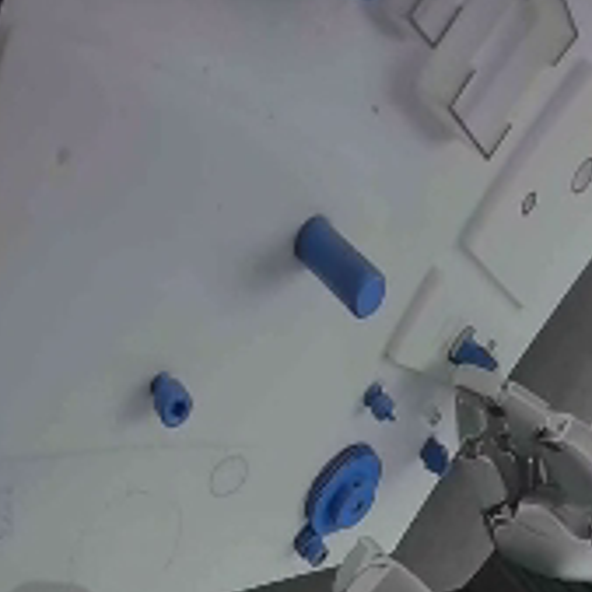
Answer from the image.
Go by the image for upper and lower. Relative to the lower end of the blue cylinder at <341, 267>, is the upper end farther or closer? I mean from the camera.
farther
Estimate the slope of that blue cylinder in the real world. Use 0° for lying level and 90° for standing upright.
89 deg
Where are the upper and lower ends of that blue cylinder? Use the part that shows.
<302, 229> and <378, 306>
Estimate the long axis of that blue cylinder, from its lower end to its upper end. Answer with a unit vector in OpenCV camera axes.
(-0.56, -0.51, 0.65)
